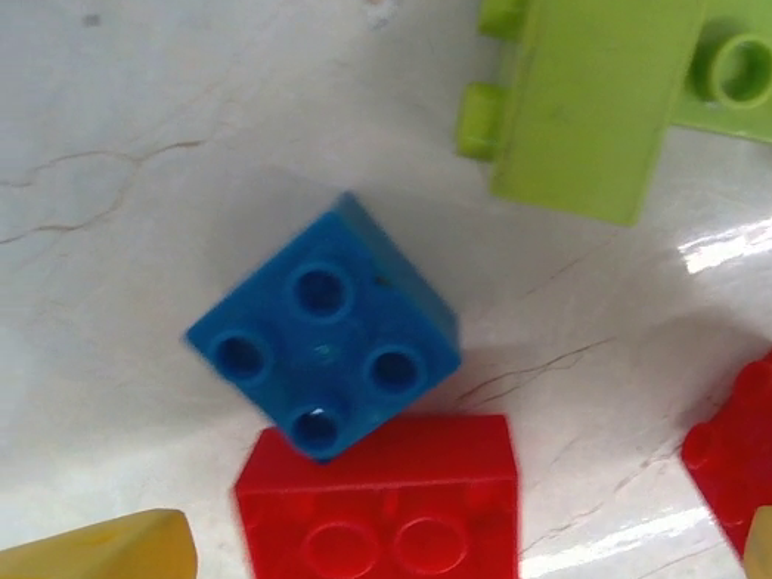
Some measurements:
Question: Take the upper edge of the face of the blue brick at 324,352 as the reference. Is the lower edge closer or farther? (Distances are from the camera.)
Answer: Farther.

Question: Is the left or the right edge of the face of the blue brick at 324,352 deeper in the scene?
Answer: The left edge.

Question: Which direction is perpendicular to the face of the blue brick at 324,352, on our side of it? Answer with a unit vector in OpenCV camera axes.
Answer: [-0.07, 0.22, -0.97]

